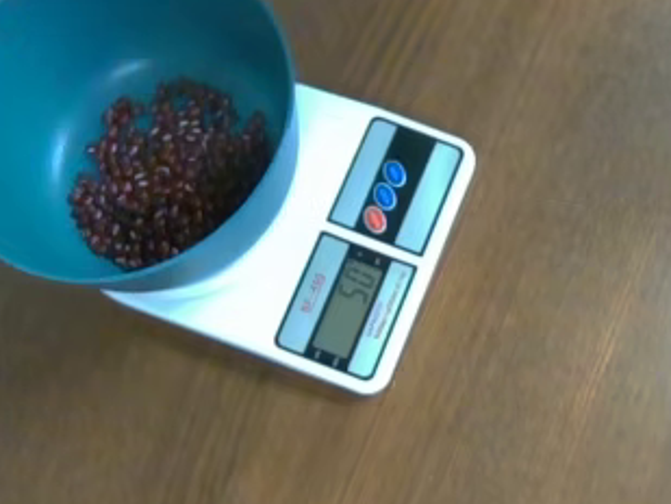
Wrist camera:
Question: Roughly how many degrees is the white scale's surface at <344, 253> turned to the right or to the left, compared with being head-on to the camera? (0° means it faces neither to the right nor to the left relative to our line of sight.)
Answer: to the left by 6°

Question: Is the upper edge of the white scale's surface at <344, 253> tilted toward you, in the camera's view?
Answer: no

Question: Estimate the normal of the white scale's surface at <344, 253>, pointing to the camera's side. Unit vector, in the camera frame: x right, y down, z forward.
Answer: [-0.12, -0.35, -0.93]

